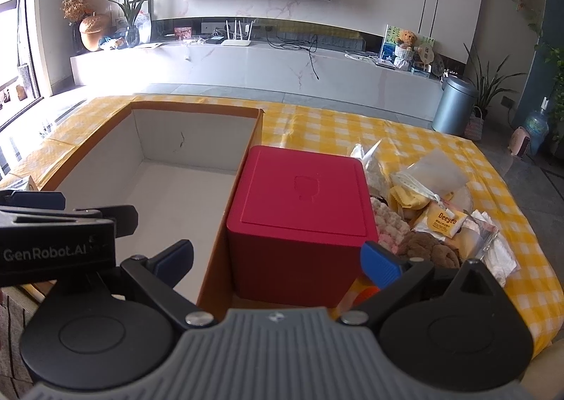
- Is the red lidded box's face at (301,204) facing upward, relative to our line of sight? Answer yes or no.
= Yes.
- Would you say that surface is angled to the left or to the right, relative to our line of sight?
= Right.
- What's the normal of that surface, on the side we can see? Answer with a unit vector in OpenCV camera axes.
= (0.09, -0.71, -0.70)
